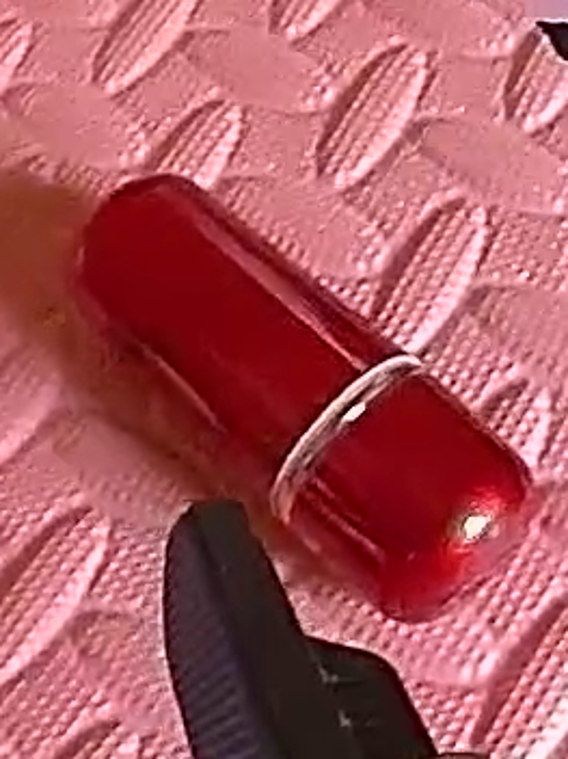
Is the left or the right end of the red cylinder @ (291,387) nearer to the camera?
right
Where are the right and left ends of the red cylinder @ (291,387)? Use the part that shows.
(478,573) and (102,202)
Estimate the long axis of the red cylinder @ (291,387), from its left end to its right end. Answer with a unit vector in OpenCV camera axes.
(0.66, 0.65, -0.37)
